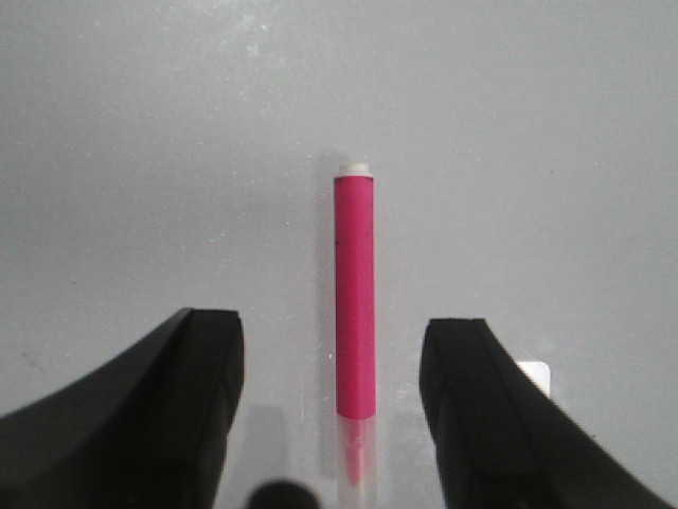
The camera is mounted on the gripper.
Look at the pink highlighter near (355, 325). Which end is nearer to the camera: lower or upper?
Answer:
Upper.
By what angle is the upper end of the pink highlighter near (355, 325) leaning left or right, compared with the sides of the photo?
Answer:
Left by 1 deg.
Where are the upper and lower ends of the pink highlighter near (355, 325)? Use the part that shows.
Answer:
(354, 163) and (357, 508)
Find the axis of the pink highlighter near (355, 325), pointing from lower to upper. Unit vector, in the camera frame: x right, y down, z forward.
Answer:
x=-0.01, y=-0.98, z=-0.17
